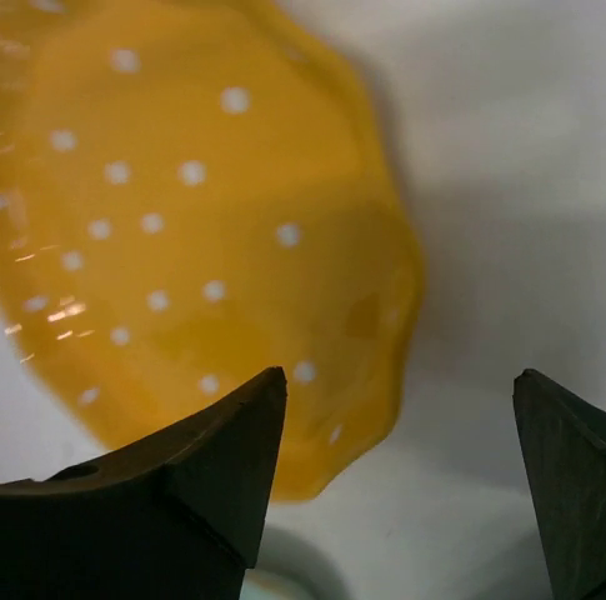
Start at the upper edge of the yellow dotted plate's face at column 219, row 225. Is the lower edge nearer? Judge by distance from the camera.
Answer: nope
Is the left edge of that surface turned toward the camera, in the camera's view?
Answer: nope
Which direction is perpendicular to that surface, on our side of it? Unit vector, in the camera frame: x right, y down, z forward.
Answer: (-0.51, 0.30, -0.81)
